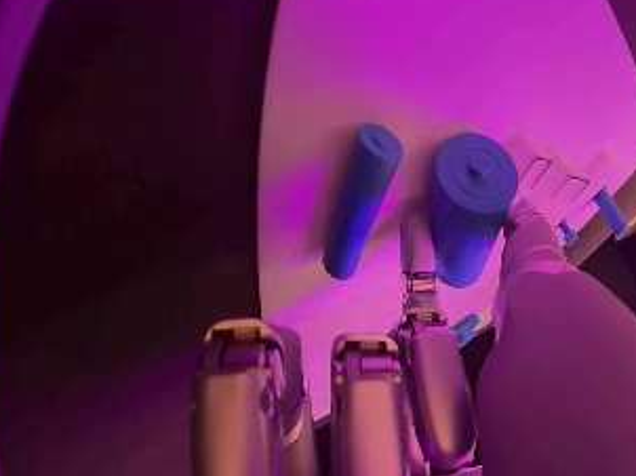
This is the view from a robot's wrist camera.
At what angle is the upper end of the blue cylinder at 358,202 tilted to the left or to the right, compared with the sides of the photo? To the right by 20 degrees.
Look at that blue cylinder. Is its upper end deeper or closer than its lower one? Closer.
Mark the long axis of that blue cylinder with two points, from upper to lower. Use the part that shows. 386,129 and 333,277
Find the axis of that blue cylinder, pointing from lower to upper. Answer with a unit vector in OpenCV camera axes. (0.20, -0.67, -0.72)
